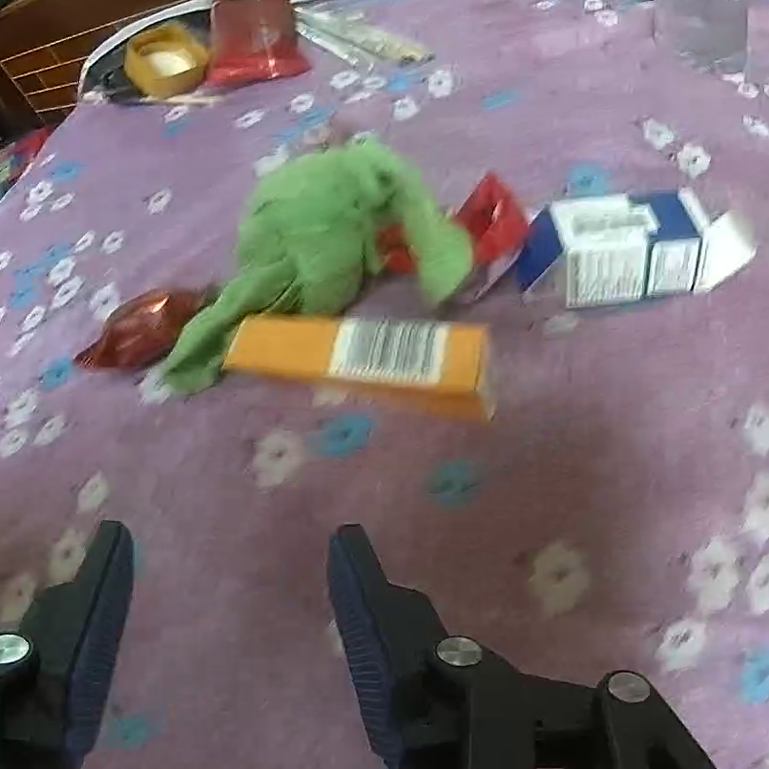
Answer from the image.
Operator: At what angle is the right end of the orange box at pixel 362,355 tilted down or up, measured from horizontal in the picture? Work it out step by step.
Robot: Ends: right 497,374; left 226,338
Result: Down by 7°
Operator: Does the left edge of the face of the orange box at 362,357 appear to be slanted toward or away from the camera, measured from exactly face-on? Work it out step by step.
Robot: Normal (right, down, forward): x=-0.30, y=-0.34, z=-0.89
Result: Away from the camera
